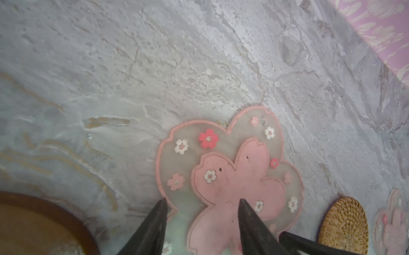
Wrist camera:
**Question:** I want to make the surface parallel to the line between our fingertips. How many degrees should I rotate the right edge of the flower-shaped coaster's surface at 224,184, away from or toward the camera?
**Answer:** turn it 23 degrees toward the camera

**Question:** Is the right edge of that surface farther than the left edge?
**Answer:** yes

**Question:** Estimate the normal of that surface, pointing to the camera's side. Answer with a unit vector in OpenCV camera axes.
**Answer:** x=0.40, y=-0.02, z=-0.92

